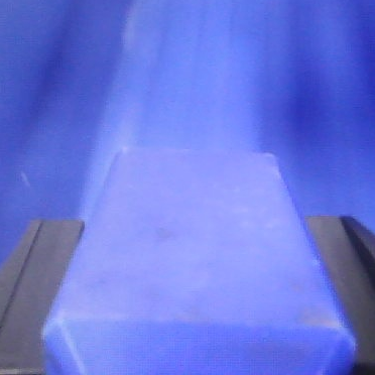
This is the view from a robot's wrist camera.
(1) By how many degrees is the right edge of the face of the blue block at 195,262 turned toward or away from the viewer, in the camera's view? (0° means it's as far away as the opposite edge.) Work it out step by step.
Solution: Normal (right, down, forward): [0.02, -0.86, -0.51]
Result: 2 deg away from the viewer
